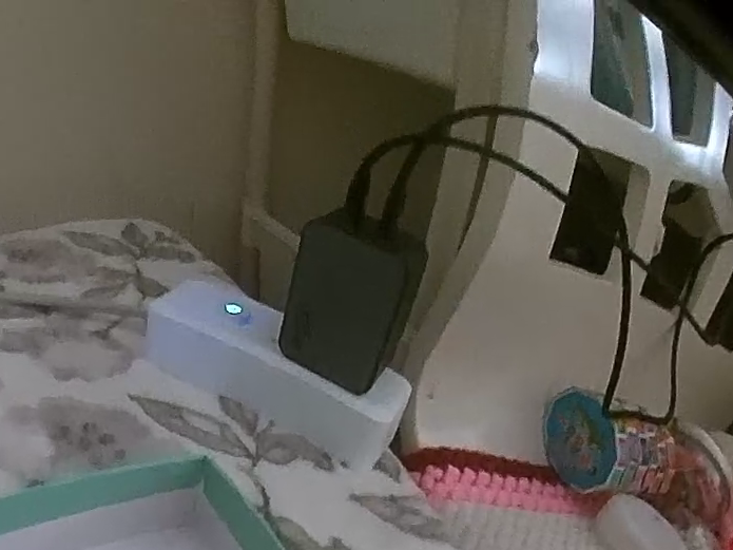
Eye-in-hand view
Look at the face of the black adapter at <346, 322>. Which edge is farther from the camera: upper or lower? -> the lower edge
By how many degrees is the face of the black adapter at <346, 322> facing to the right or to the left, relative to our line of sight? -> 20 degrees to the left
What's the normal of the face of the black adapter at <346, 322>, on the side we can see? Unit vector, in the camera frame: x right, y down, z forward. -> [-0.28, 0.29, -0.91]
